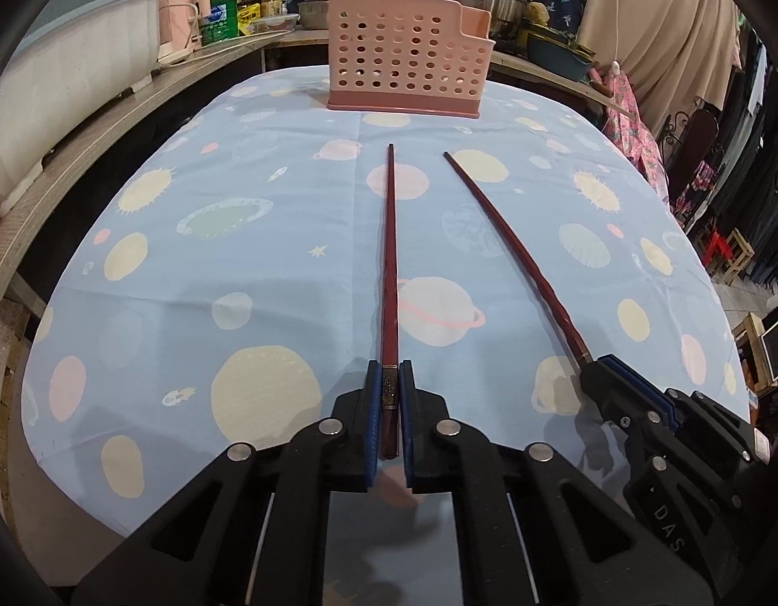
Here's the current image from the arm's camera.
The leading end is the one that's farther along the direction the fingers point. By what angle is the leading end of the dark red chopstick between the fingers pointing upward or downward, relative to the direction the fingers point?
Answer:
Up by 38°
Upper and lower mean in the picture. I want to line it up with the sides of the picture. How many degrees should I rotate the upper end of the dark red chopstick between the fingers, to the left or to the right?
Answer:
0°
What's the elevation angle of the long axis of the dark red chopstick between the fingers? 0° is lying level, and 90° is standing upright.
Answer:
2°
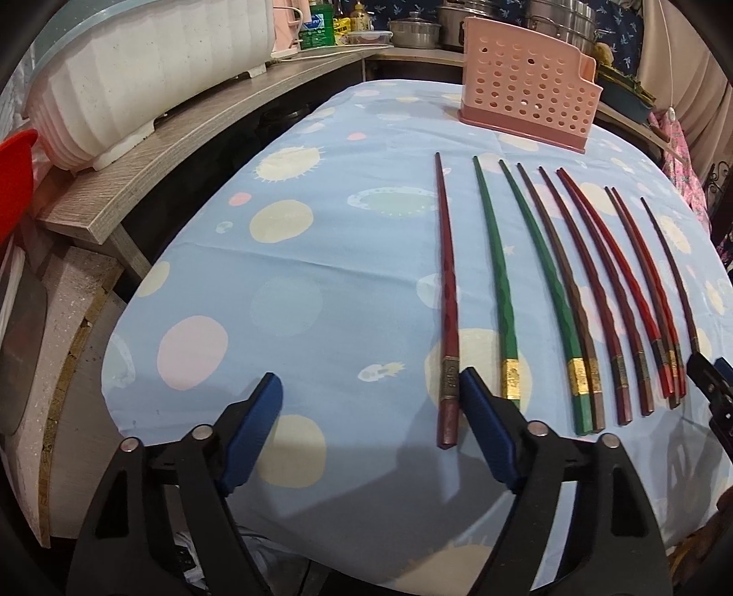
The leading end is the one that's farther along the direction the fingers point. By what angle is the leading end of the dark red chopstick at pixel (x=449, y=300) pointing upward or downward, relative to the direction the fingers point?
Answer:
Up by 40°
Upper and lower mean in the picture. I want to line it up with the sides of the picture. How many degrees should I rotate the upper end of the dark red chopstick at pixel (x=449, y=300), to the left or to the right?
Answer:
Turn it right by 2°
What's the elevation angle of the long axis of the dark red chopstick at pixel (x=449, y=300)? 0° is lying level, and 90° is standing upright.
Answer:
0°
